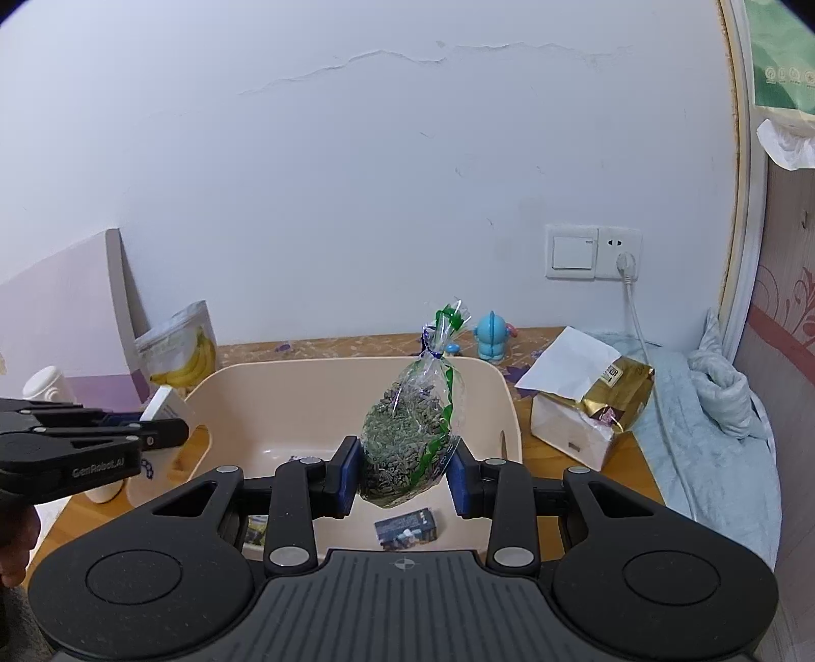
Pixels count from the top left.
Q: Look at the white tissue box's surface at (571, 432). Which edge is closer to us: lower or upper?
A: upper
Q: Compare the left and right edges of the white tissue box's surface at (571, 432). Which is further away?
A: left
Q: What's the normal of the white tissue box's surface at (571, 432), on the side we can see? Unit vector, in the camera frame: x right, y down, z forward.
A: x=-0.78, y=0.29, z=-0.56
